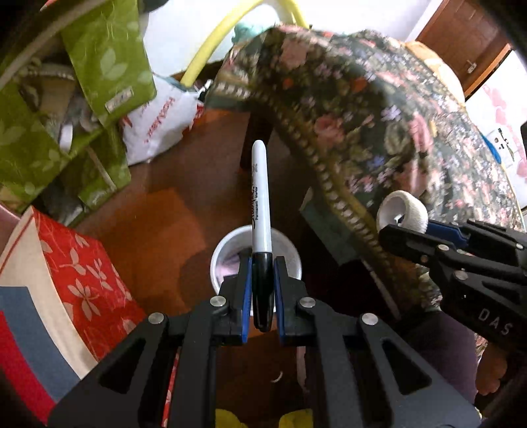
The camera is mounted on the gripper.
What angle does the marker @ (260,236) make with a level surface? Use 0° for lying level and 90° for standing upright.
1 deg

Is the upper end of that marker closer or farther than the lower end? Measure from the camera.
Farther

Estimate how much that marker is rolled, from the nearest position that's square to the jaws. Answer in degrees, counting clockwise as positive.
-3

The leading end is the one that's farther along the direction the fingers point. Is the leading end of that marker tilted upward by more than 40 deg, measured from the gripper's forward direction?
Yes

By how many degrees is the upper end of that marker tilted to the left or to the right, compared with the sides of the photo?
2 deg to the left

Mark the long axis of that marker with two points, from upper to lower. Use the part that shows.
(257,140) and (264,331)

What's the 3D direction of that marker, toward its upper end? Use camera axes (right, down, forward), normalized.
x=-0.04, y=-0.93, z=0.36

